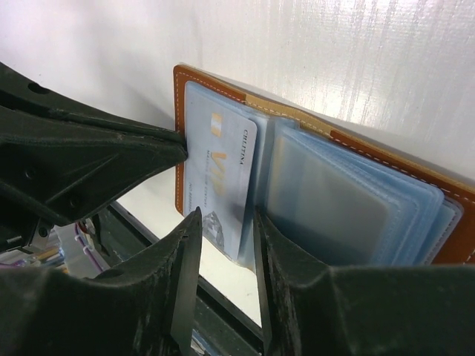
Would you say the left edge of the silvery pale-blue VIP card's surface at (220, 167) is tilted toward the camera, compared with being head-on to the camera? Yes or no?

No

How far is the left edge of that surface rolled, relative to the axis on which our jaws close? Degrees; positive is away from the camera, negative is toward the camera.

48

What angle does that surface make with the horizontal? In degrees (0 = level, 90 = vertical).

6°

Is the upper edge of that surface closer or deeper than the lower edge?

Closer

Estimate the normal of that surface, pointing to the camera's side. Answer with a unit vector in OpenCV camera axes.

(-0.75, 0.26, -0.61)

